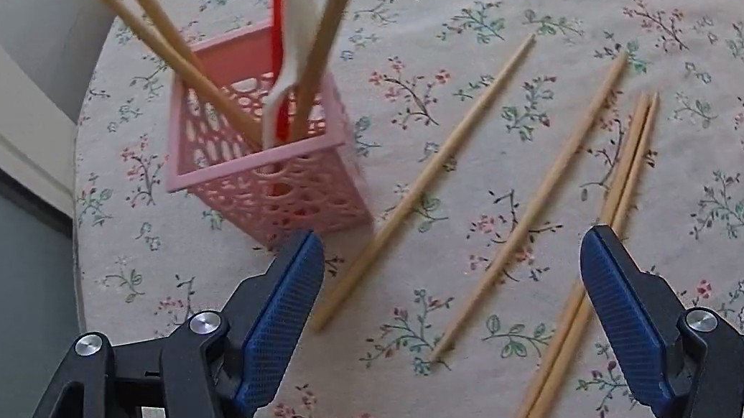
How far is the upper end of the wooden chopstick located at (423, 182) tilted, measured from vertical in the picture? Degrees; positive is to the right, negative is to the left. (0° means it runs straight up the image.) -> 37
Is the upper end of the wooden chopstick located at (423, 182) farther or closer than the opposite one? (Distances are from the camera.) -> farther
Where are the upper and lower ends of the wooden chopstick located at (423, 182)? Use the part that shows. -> (533, 34) and (313, 327)
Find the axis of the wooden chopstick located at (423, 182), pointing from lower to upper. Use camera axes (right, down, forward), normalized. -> [0.61, -0.77, 0.18]
